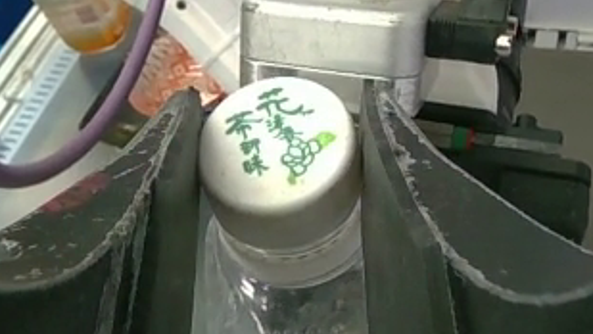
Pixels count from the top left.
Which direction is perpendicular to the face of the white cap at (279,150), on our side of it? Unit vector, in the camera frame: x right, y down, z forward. (-0.12, -0.51, -0.85)
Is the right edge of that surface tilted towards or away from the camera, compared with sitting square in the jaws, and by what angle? 7 degrees towards.
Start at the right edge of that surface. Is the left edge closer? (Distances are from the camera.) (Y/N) N
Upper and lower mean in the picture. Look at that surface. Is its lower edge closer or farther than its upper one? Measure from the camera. Closer.
